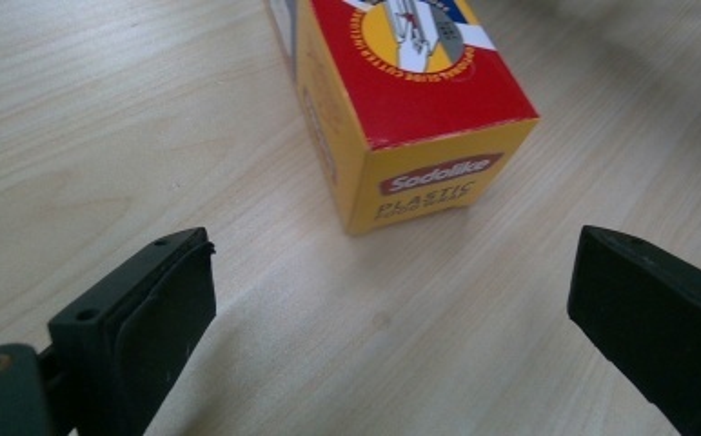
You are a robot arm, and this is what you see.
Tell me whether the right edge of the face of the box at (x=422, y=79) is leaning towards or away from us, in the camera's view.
Away

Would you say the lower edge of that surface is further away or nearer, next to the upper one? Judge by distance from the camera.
Nearer

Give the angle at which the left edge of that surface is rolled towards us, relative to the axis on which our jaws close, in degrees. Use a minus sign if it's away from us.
8

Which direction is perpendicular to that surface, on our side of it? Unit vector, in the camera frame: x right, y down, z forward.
[0.14, -0.43, -0.89]

